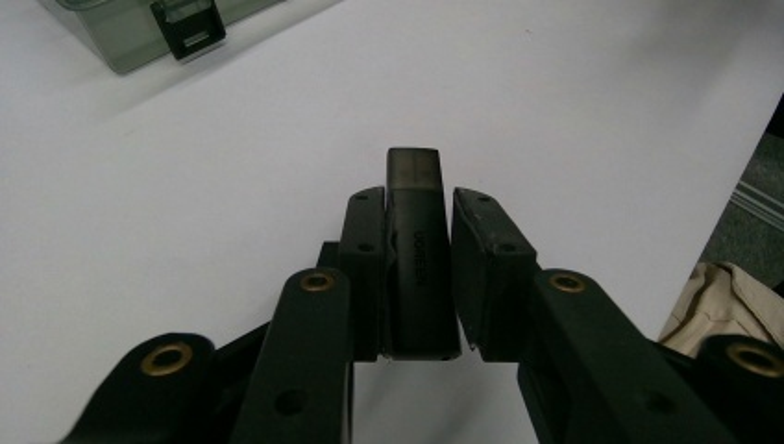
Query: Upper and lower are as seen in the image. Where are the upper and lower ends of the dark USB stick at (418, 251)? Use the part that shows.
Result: (413, 147) and (423, 358)
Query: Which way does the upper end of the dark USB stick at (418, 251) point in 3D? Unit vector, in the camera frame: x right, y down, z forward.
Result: [0.00, -0.85, 0.52]
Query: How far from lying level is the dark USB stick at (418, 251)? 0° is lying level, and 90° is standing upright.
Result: 1 deg.
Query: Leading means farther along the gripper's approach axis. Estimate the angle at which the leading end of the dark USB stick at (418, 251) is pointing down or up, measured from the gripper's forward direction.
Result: Up by 41 deg.
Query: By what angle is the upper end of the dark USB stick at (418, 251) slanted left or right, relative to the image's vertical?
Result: Left by 2 deg.
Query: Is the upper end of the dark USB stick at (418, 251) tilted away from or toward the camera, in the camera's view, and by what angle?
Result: Away by 29 deg.
